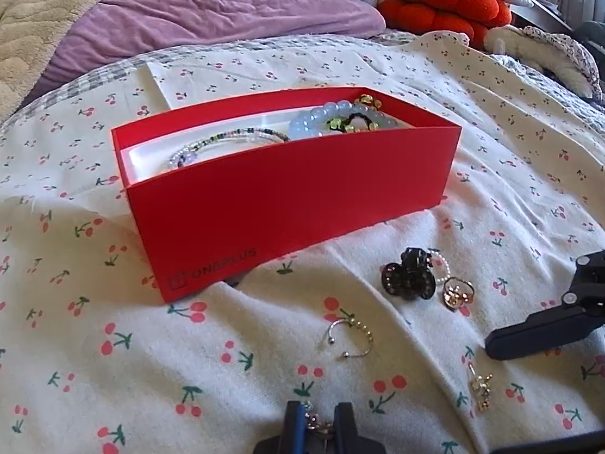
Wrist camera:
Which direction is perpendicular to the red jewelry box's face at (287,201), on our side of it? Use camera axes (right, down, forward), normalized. [0.52, 0.50, -0.69]
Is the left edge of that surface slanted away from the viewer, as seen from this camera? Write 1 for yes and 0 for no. 0
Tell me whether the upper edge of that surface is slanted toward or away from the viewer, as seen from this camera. toward the viewer
